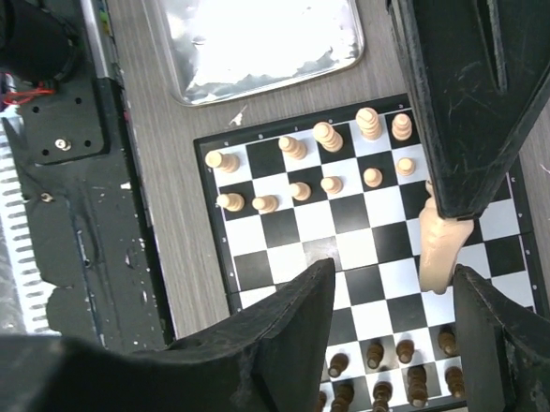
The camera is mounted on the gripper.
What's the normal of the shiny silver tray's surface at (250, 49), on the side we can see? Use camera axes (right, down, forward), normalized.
(-0.31, -0.03, -0.95)

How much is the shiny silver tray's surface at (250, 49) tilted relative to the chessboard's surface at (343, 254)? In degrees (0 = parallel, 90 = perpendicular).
0 degrees

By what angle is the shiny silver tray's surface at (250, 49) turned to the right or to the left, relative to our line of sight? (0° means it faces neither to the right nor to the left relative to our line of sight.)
To the left by 21 degrees

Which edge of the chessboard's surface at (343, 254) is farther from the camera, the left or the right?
The left edge

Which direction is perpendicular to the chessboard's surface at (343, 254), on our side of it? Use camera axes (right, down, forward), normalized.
(-0.31, -0.03, -0.95)

